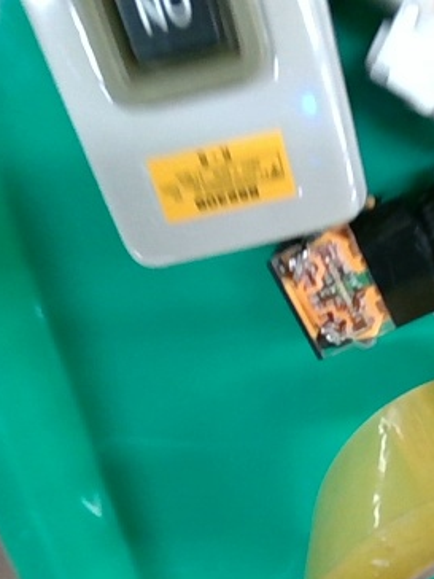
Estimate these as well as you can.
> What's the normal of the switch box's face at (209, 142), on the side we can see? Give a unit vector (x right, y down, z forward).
[-0.11, 0.35, -0.93]
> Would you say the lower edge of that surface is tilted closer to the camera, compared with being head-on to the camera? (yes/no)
No
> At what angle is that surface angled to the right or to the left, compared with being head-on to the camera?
Left by 7°
